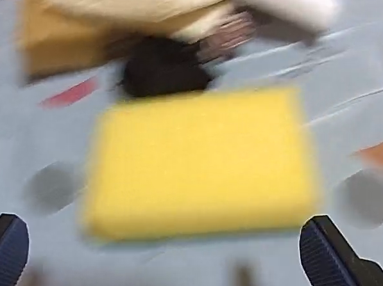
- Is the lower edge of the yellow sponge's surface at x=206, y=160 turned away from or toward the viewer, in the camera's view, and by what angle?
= Toward by 32°
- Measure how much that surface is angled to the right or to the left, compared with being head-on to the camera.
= Left by 6°
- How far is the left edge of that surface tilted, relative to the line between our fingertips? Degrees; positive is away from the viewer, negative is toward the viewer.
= 11
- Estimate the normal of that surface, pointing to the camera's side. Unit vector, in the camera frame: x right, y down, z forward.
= [-0.12, -0.56, -0.82]
